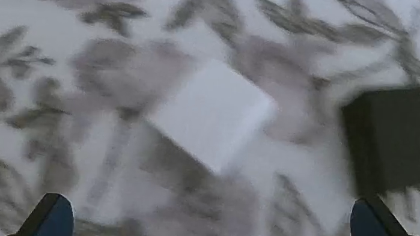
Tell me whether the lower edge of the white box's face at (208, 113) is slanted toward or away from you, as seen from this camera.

Toward me

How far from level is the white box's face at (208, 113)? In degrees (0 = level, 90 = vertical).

2 deg

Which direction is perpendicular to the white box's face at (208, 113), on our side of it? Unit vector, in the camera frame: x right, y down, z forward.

(0.08, -0.29, -0.95)

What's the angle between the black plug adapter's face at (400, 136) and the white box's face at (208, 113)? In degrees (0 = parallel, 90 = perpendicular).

4 deg

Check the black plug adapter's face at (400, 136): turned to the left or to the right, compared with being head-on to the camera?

To the right

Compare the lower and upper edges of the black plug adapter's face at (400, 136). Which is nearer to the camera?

The lower edge

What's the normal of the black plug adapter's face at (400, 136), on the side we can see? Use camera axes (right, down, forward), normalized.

(0.10, -0.22, -0.97)

